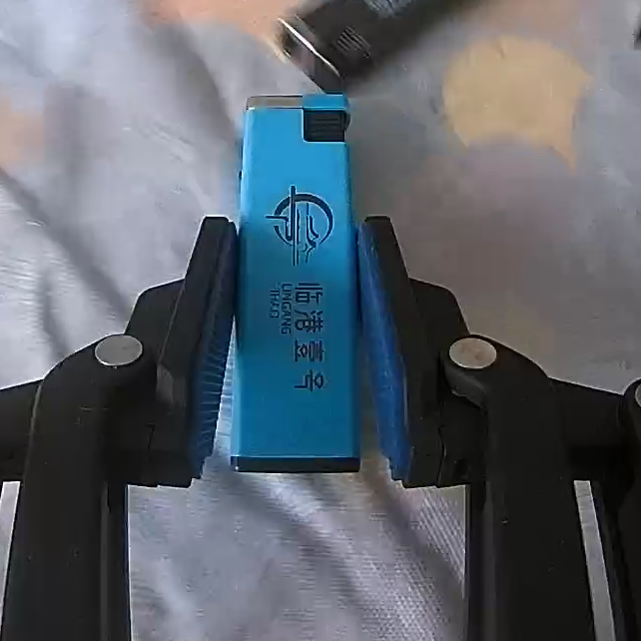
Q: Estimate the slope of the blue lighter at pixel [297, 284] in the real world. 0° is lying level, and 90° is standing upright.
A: 1 deg.
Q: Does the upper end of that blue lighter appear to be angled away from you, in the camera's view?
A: Yes.
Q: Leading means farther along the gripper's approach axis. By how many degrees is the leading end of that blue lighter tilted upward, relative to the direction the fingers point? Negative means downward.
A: 37
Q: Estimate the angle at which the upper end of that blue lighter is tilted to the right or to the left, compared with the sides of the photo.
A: 1 deg right.
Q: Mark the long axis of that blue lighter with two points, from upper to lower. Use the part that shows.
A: [301, 93] and [293, 474]
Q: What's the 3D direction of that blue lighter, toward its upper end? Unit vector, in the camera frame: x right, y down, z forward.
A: (0.00, -0.97, 0.26)
